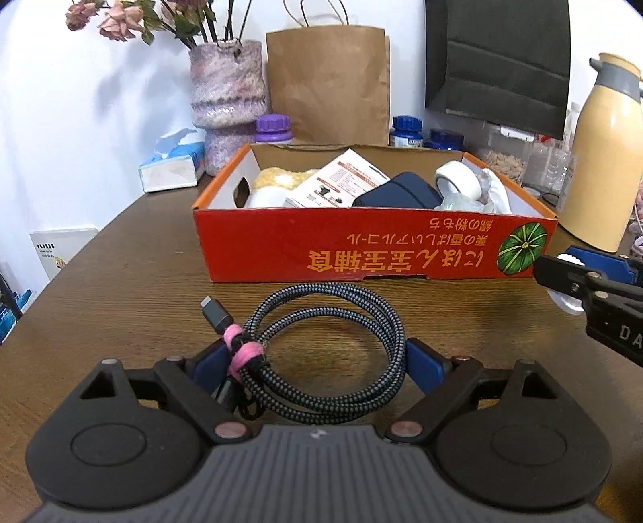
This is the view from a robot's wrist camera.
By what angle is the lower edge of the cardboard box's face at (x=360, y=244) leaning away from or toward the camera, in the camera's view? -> away by 35°
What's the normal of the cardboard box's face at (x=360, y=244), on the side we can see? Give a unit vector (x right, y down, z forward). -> (0.03, 0.61, -0.79)
